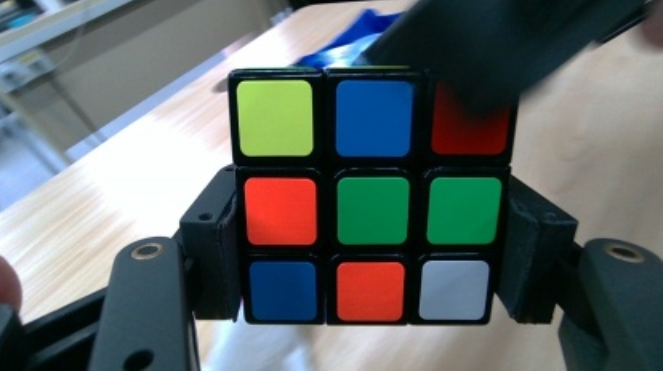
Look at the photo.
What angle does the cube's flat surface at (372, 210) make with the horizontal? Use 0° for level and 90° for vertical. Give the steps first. Normal (right, down, forward): [-0.07, 0.26, -0.96]
Up: [-0.28, -0.70, -0.66]
Result: 61°.
